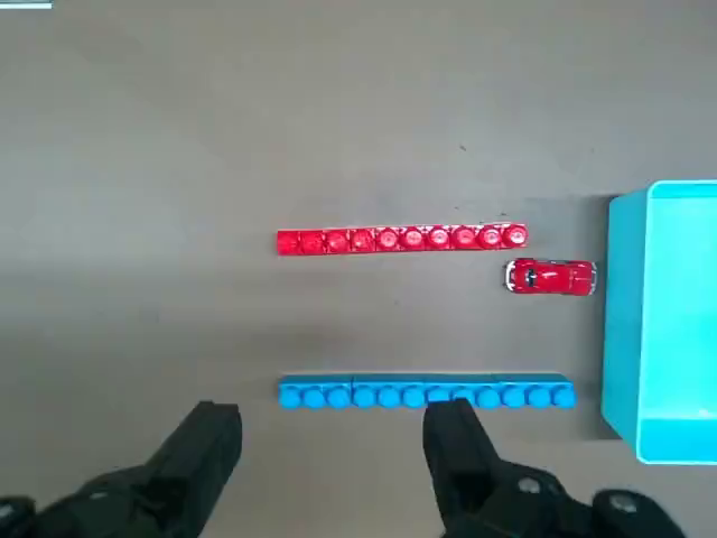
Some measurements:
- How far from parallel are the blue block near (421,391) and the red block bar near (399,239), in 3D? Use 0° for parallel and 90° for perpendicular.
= 4 degrees.
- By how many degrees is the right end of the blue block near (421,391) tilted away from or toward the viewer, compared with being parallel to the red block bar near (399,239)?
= 4 degrees away from the viewer.
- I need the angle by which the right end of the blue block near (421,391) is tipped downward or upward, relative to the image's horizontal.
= 1 degree upward.
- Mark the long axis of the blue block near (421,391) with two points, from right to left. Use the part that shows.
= (574,387) and (279,393)
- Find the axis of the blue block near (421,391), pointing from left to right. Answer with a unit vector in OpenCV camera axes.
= [1.00, -0.02, -0.02]
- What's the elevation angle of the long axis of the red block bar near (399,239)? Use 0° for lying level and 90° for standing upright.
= 2 degrees.
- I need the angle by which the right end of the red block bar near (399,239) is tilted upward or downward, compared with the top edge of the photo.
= 2 degrees upward.
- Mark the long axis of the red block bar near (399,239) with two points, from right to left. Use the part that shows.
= (527,235) and (276,243)
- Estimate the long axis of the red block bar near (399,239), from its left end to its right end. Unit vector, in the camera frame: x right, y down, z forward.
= [1.00, -0.03, -0.08]
